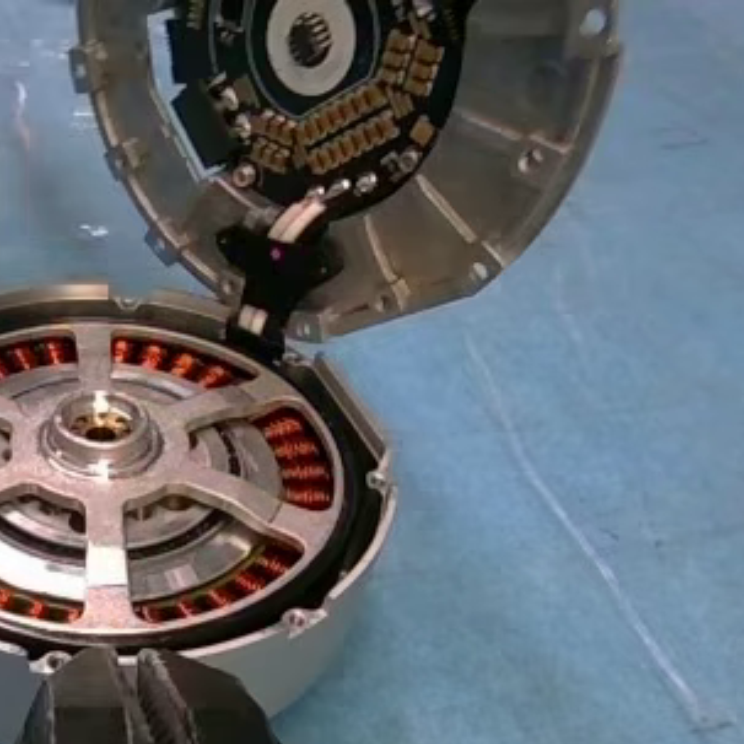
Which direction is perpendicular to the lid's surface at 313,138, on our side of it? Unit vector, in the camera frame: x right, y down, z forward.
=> x=-0.46, y=0.33, z=-0.83
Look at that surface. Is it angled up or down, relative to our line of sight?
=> down
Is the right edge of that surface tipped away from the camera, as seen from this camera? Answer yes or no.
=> no
